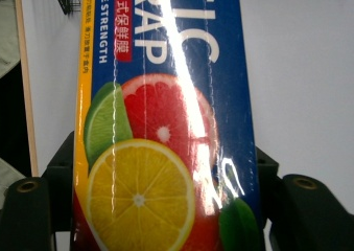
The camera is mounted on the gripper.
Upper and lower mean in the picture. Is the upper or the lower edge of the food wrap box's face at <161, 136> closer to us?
the lower edge
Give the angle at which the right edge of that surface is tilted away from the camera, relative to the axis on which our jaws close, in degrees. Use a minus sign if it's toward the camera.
-2
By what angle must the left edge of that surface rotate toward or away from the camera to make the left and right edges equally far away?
turn it 6 degrees away from the camera
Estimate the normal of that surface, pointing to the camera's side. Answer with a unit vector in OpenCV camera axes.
[0.17, -0.21, -0.96]
